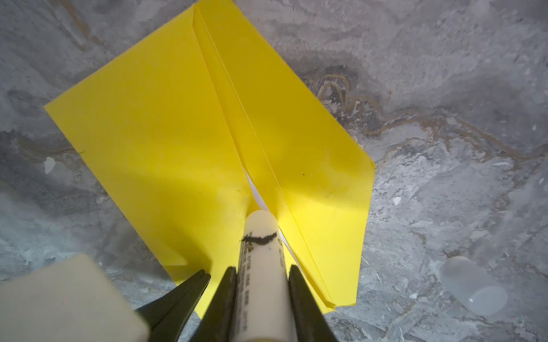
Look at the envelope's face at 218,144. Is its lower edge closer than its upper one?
No
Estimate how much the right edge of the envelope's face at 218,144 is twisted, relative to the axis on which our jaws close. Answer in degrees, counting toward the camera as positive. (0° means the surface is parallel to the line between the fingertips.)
3
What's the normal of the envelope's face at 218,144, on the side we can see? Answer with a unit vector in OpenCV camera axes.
x=0.03, y=0.31, z=-0.95
